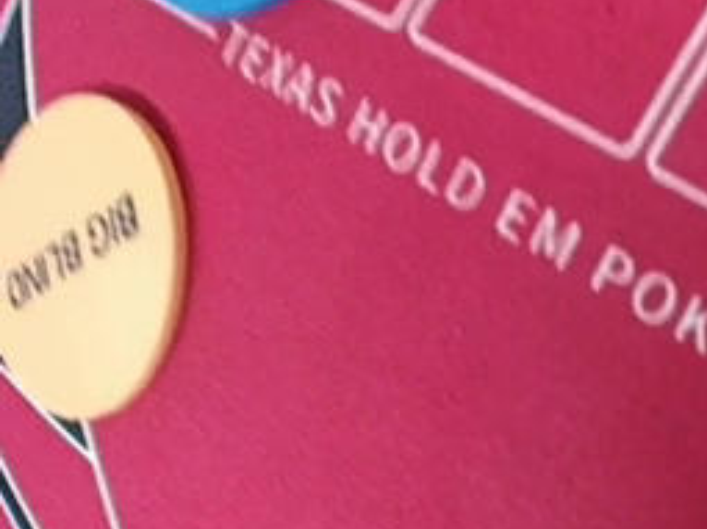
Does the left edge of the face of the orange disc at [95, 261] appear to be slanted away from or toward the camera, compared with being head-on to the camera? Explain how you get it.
Normal (right, down, forward): [-0.54, 0.00, -0.84]
Result: away
